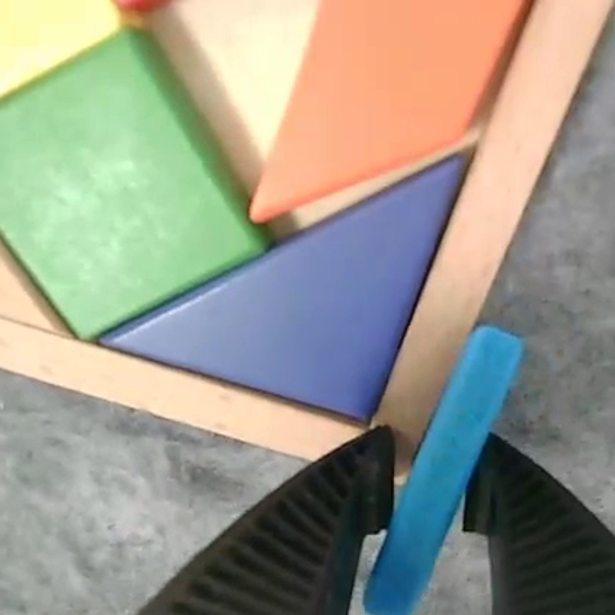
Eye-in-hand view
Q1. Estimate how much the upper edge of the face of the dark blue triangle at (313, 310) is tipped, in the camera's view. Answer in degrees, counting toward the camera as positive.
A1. 20

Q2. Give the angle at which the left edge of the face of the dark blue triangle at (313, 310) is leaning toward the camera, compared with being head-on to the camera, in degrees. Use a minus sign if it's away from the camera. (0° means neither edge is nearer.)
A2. -9

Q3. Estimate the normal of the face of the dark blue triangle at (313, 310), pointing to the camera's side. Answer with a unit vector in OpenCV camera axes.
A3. x=-0.16, y=0.34, z=-0.93

